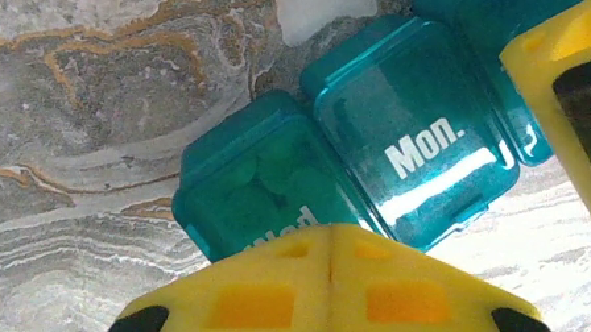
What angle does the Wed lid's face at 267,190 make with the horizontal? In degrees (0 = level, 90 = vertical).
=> 2°.
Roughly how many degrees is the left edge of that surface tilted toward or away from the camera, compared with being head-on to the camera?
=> Toward the camera by 6°.
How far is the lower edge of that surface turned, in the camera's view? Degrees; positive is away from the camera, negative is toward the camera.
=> 24
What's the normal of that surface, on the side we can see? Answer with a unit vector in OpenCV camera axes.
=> [0.15, 0.36, -0.92]
